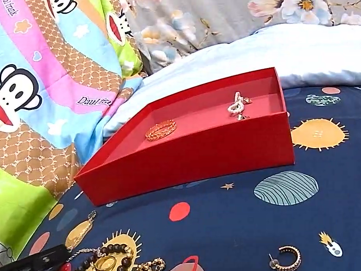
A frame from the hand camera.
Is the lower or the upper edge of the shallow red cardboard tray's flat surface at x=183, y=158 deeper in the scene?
Lower.
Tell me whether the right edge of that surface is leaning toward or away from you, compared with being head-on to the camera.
Toward.
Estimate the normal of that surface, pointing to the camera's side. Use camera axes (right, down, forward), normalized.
[-0.25, 0.49, -0.84]
